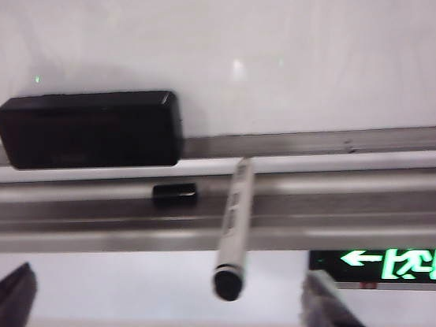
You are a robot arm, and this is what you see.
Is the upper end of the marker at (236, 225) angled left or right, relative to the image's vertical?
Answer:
right
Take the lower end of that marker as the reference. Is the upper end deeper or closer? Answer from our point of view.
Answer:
deeper
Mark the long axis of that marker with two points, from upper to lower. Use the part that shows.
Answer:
(246, 158) and (225, 300)
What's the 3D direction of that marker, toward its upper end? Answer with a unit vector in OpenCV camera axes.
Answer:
[0.14, -0.47, 0.87]
